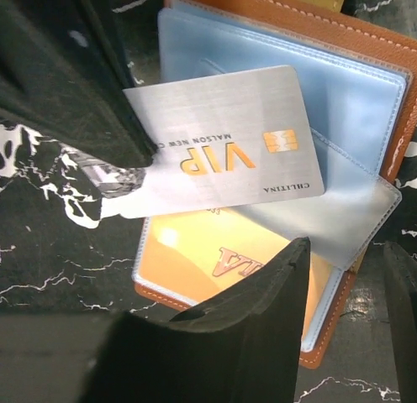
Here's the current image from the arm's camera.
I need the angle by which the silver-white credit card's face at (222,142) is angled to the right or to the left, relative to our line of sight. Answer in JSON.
{"direction": "left", "degrees": 17}

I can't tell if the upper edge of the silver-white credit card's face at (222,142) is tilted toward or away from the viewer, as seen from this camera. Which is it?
toward

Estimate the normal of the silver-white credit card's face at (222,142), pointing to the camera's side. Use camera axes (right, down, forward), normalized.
[-0.26, 0.64, -0.72]

